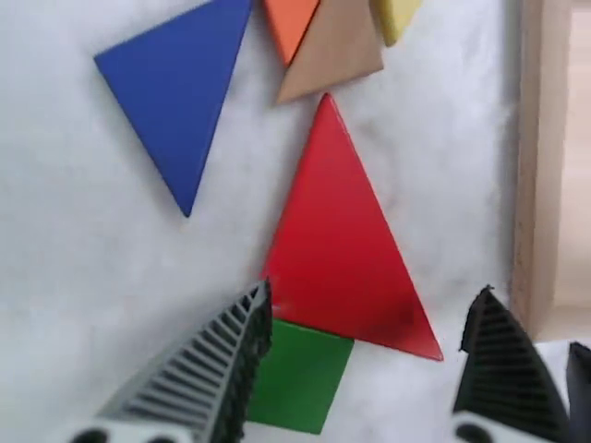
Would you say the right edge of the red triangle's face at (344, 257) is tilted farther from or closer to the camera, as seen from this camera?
farther from the camera
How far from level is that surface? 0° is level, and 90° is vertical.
2°
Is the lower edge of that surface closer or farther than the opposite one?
farther
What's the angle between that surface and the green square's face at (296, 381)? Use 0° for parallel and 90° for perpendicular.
2°
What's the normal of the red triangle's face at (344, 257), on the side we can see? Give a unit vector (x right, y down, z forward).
x=0.20, y=0.19, z=-0.96
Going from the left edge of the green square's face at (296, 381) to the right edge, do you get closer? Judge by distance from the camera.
no
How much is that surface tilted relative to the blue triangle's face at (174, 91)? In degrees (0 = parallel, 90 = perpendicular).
3°
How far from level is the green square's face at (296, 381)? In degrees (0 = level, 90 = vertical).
4°
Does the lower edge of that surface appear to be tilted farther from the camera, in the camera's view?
yes
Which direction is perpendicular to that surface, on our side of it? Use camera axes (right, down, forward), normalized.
x=0.20, y=0.23, z=-0.95
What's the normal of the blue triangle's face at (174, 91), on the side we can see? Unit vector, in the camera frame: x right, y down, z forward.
x=0.19, y=0.18, z=-0.97
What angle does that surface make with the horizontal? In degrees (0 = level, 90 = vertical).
2°
